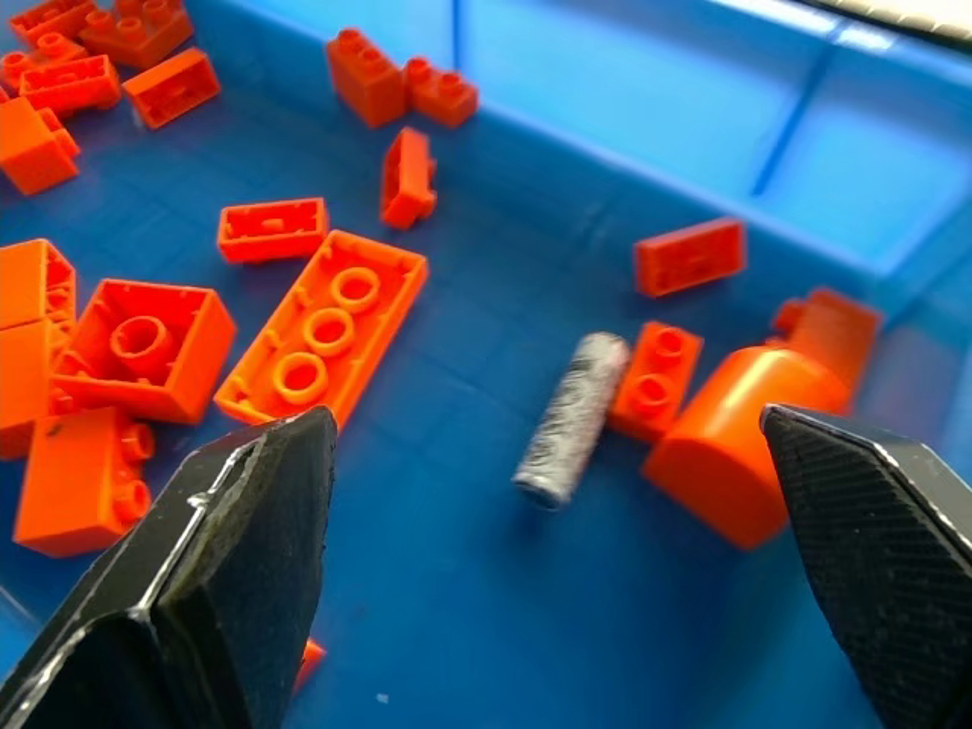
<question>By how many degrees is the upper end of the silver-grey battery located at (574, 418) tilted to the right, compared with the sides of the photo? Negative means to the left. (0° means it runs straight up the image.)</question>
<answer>23</answer>
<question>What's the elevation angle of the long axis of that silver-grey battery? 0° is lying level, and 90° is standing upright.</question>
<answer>1 degree.</answer>
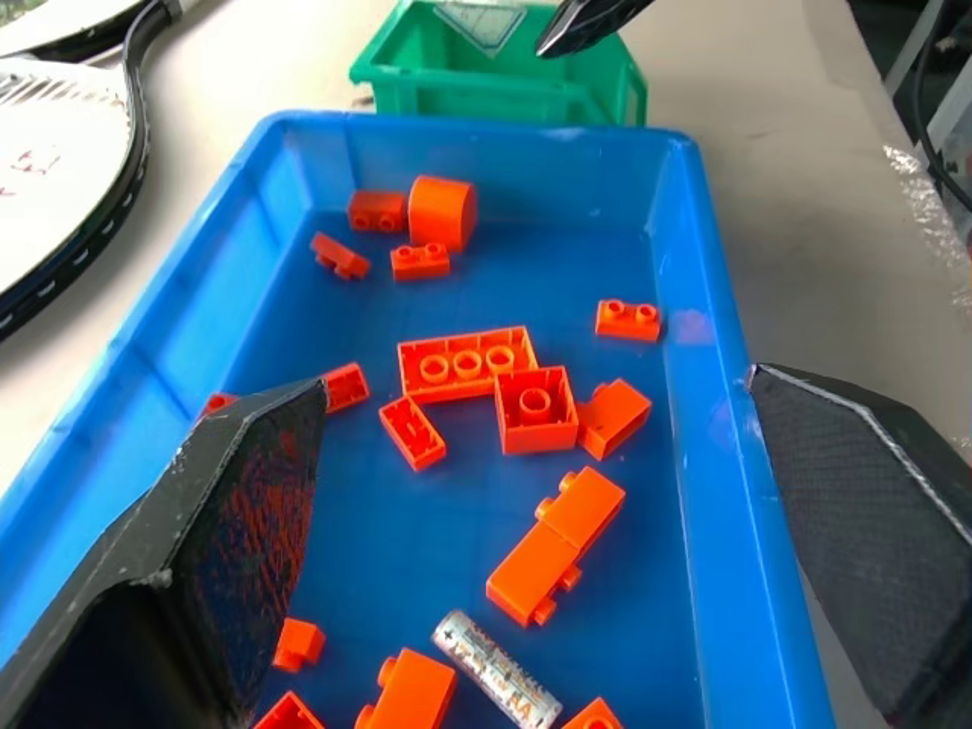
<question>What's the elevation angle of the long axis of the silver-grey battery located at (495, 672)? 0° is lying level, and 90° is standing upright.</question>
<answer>2 degrees.</answer>
